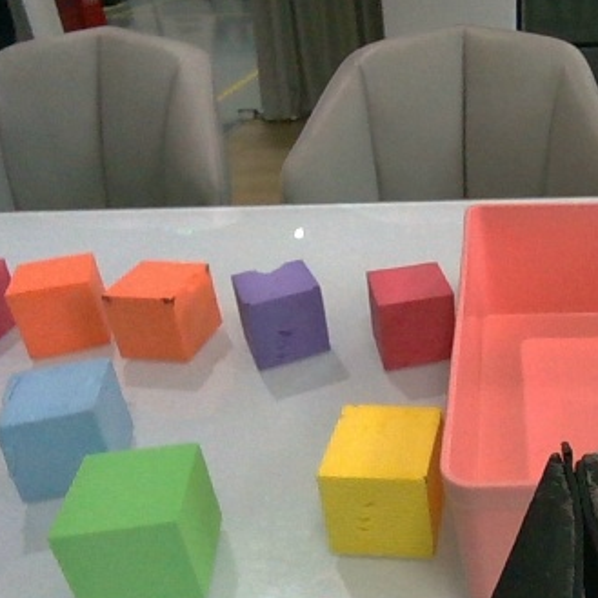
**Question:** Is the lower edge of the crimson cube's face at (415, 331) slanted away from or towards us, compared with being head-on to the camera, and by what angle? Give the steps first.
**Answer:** Normal (right, down, forward): x=0.04, y=0.51, z=-0.86
Result: 34° away

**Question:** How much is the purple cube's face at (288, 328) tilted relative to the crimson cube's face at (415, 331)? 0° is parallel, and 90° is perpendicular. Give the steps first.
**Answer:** Normal (right, down, forward): x=0.26, y=0.50, z=-0.83
Other normal: x=0.04, y=0.51, z=-0.86
Result: 13°

